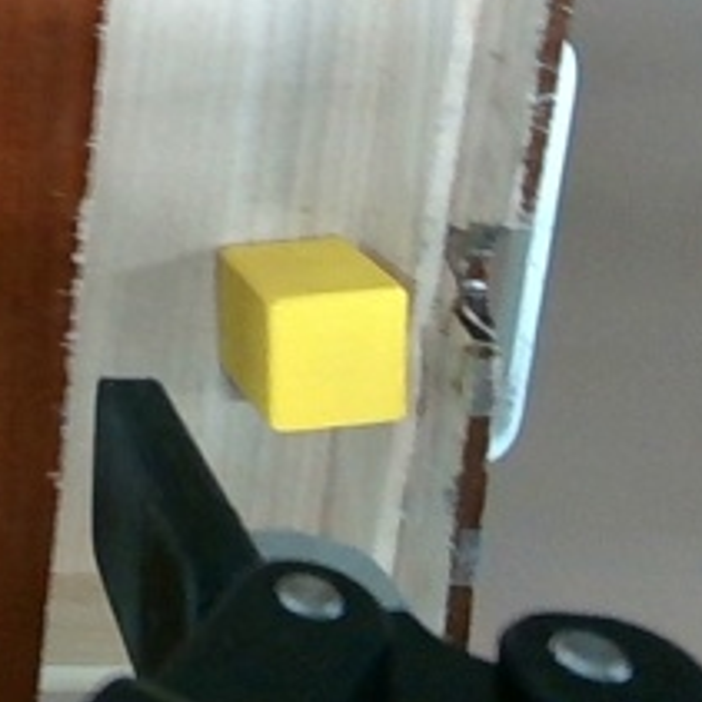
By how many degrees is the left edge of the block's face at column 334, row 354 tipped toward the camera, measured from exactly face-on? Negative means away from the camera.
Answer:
23
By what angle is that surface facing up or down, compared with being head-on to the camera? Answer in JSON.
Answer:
{"direction": "down", "degrees": 24}
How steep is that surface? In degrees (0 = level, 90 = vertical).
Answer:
3 degrees.
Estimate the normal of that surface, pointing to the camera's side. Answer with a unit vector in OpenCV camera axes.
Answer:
[0.37, 0.37, -0.85]
